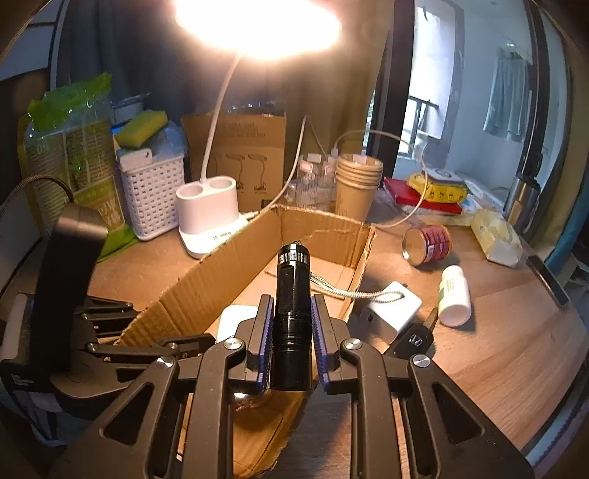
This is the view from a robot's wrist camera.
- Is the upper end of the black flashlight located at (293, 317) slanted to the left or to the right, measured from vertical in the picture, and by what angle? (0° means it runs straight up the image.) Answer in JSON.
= {"direction": "right", "degrees": 3}
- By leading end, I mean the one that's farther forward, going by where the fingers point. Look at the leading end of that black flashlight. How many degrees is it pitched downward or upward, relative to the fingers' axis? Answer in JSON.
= {"direction": "up", "degrees": 34}
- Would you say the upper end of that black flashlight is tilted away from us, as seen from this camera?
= Yes
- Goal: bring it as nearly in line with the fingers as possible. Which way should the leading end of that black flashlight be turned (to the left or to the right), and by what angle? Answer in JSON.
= {"turn": "left", "degrees": 3}
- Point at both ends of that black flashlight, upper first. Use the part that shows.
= (297, 242) and (289, 391)
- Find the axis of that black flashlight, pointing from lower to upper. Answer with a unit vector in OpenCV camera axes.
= (0.04, -0.75, 0.66)
